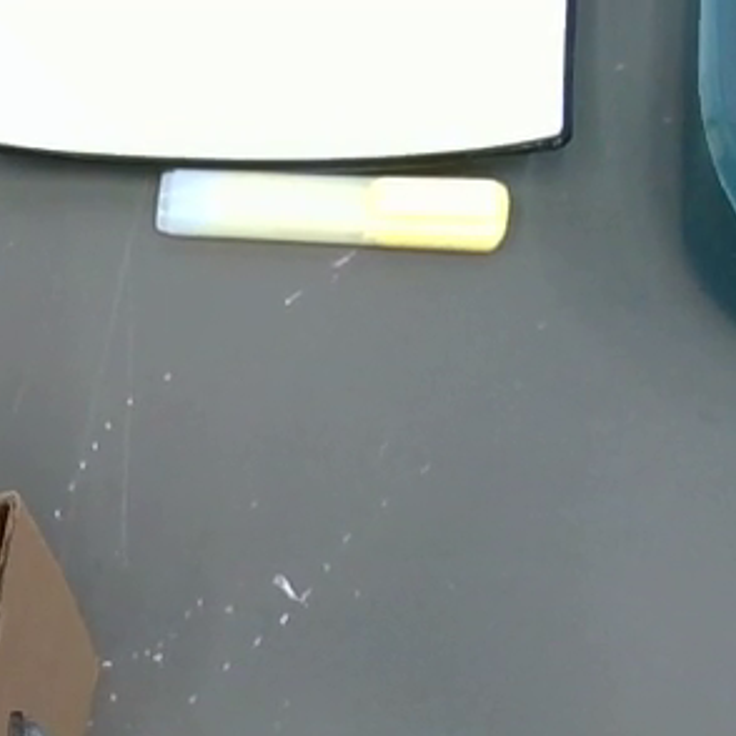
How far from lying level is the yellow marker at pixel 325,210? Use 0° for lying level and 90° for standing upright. 3 deg
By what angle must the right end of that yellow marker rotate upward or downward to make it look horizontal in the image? turn it 3 deg up
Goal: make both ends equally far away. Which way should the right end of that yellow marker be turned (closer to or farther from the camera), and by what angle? 0 deg
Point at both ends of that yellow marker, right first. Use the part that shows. 508,219 and 158,202
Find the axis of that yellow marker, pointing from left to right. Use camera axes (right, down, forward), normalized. [0.99, 0.13, 0.06]
